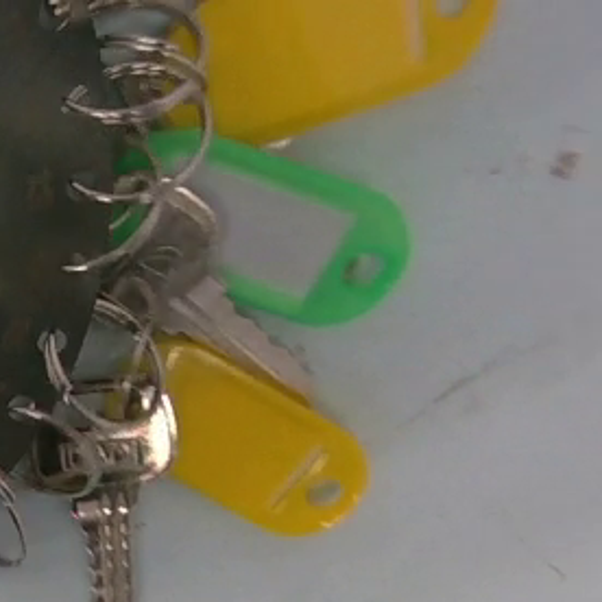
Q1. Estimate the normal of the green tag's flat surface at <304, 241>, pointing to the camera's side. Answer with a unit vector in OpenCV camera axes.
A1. x=0.30, y=0.23, z=-0.92

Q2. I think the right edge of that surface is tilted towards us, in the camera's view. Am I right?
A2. no

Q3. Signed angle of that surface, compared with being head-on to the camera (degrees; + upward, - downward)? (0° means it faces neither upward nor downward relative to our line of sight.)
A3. -11

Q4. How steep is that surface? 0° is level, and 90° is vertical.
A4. 5°

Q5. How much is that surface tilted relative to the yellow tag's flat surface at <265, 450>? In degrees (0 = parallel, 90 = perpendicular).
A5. 2°

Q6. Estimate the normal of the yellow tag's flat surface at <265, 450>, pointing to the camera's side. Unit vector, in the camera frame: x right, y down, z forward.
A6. x=0.34, y=0.25, z=-0.91

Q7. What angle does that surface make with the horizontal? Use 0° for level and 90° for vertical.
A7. 5°

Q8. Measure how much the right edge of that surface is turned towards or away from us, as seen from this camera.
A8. away by 19°

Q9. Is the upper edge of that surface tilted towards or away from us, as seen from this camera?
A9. towards

